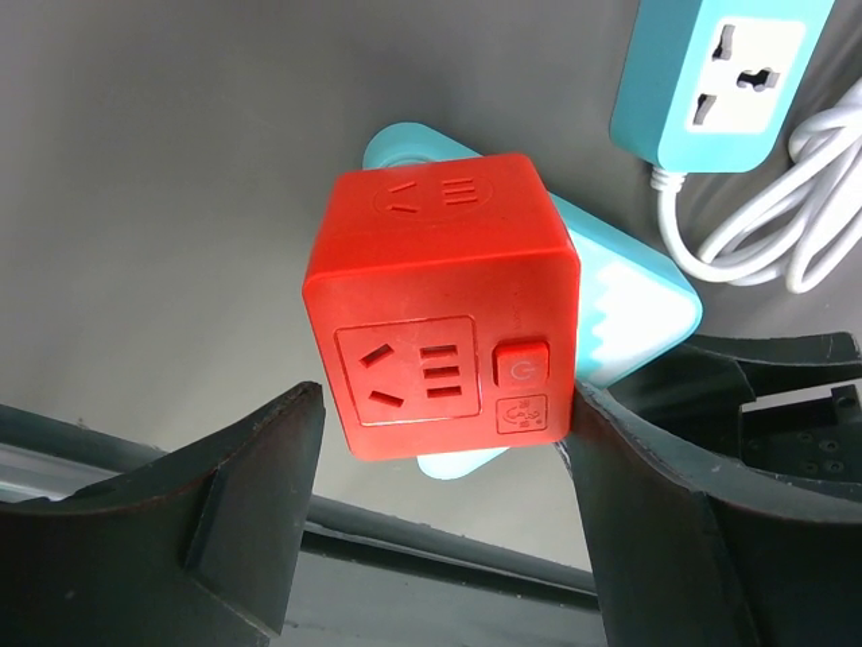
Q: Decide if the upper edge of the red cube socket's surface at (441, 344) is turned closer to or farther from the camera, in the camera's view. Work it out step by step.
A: Normal (right, down, forward): (0.05, 0.55, -0.83)
Result: Closer to the camera.
